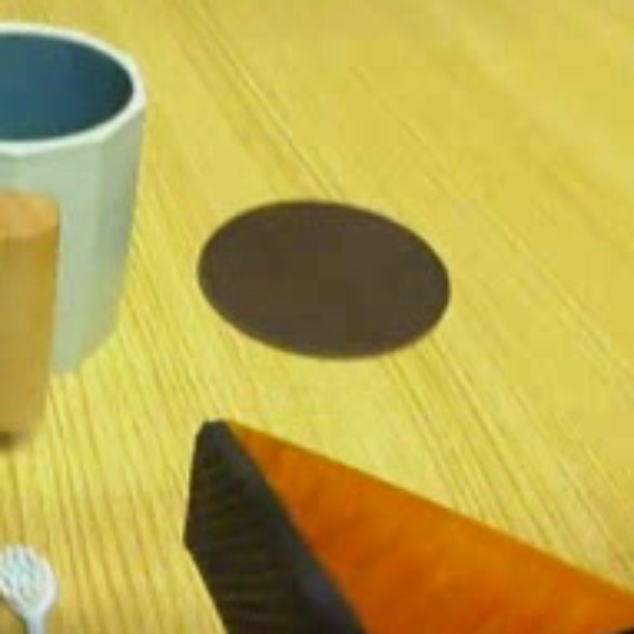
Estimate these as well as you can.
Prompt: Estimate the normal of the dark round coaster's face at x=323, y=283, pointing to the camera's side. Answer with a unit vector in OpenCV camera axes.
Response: [0.19, -0.69, -0.70]

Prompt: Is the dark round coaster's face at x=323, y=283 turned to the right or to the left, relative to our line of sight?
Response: to the right

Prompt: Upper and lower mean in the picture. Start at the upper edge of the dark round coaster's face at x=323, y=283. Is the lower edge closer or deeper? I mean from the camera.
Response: closer

